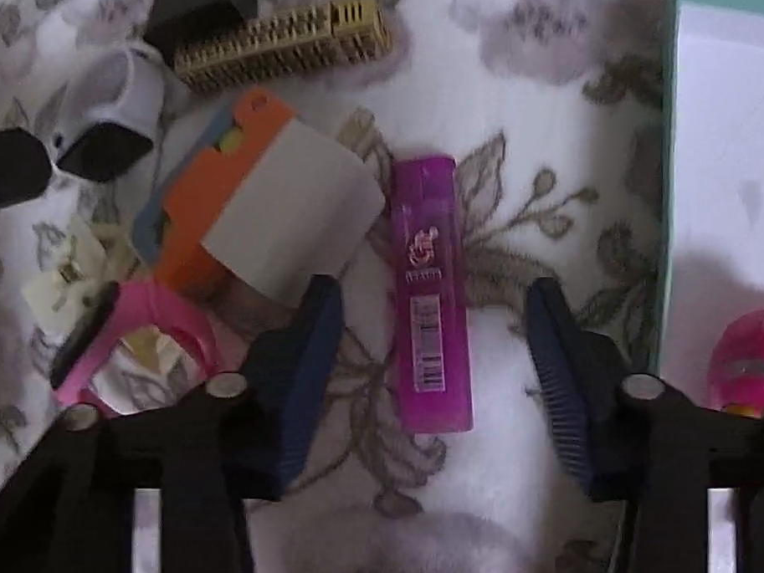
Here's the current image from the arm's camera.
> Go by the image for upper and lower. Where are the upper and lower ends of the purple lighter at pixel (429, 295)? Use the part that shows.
(422, 155) and (436, 435)
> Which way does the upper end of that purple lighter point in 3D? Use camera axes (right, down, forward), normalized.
x=-0.02, y=-0.98, z=0.17
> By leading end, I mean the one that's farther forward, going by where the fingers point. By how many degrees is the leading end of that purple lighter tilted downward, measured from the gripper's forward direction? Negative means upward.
-51
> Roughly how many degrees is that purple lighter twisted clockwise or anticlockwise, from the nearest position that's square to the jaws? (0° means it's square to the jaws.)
4 deg anticlockwise
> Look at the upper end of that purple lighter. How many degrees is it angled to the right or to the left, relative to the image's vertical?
3 deg to the left
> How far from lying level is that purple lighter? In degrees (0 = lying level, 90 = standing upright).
0 deg
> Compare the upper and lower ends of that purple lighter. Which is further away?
The upper end
